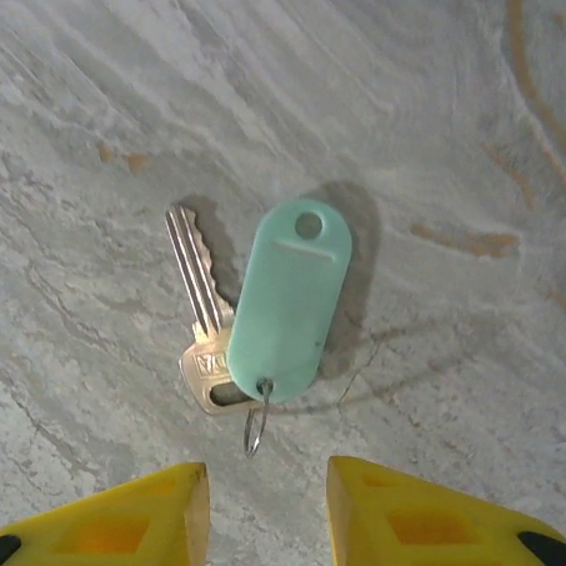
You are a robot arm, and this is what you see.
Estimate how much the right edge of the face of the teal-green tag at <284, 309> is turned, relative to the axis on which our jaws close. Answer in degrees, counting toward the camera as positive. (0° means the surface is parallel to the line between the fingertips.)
3
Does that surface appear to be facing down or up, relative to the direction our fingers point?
Up.
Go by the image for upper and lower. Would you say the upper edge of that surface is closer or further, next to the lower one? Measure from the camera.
Closer.
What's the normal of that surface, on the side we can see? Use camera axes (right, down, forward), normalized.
x=-0.01, y=0.20, z=-0.98
